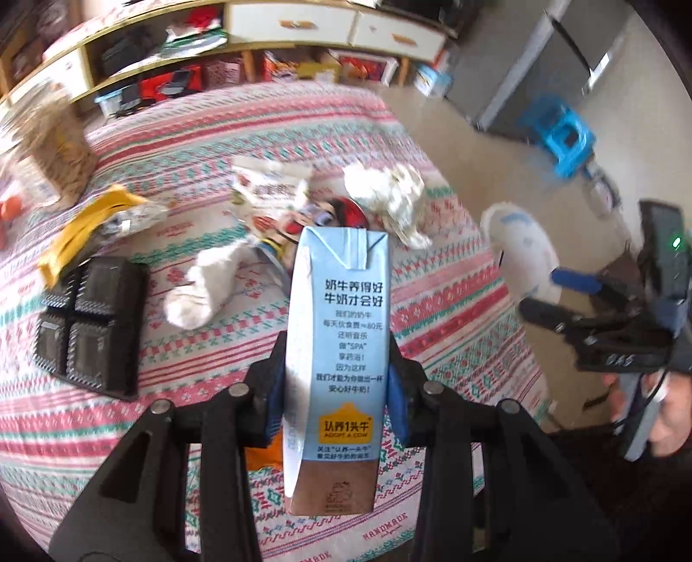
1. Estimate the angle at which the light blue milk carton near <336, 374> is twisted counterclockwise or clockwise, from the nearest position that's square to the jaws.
Clockwise by 1°.
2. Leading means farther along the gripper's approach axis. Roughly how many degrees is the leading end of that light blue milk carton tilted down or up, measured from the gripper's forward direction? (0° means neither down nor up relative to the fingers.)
Up by 60°.
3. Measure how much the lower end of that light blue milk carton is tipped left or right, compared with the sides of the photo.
Left by 1°.
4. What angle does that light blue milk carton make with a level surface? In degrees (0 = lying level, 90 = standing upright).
9°.
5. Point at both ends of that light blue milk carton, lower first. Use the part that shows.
<332, 517> and <339, 227>
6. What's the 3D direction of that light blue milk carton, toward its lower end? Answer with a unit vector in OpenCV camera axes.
(-0.01, 0.97, -0.23)
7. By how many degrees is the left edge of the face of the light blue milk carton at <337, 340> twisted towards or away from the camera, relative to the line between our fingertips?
Towards by 4°.
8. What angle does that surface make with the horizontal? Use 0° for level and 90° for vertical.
13°.
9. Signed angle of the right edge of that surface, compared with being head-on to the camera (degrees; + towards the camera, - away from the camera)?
-6
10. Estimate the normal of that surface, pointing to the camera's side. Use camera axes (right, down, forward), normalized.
(0.13, -0.21, -0.97)
